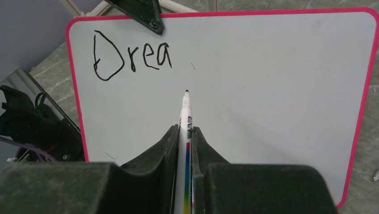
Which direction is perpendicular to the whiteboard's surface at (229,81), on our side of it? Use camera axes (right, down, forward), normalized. x=-0.10, y=0.26, z=-0.96
